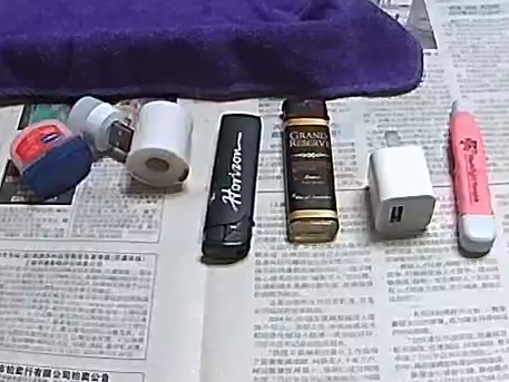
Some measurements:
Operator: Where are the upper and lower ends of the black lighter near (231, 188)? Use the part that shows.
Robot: (240, 112) and (222, 264)
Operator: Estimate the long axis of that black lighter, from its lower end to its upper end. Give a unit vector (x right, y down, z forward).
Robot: (0.08, -0.82, 0.57)
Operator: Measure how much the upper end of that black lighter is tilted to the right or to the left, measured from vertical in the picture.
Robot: Right by 7°
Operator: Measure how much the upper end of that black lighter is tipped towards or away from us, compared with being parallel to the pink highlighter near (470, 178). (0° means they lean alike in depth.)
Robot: Towards by 1°
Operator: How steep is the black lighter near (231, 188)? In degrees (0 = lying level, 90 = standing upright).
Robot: 1°
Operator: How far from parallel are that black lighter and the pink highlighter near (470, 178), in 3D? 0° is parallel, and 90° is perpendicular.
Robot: 2°
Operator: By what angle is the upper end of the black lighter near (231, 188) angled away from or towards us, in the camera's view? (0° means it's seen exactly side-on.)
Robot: Away by 36°
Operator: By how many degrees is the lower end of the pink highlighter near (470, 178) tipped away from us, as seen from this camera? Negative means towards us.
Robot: -37
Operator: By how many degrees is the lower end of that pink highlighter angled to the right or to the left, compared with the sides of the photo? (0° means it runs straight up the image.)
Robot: Right by 7°
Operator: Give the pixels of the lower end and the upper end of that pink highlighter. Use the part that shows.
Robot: (478, 255) and (460, 101)
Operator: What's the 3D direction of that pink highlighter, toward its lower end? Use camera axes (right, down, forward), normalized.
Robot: (-0.10, 0.81, -0.58)
